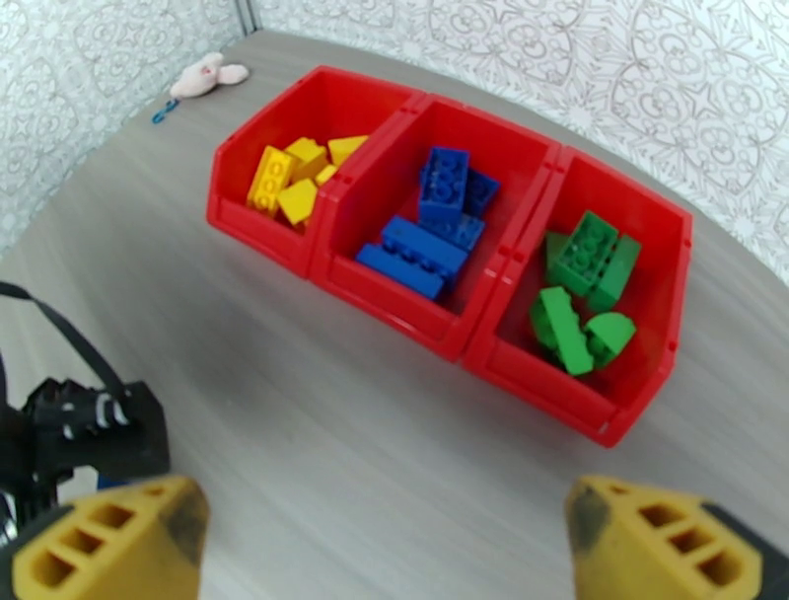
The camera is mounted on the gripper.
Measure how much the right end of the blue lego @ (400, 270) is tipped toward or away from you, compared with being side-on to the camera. Toward by 18°.
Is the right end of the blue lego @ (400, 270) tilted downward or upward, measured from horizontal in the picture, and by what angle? Down by 28°.
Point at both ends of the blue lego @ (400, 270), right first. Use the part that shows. (441, 292) and (360, 249)
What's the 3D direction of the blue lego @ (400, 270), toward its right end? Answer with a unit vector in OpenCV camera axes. x=0.84, y=0.47, z=-0.28
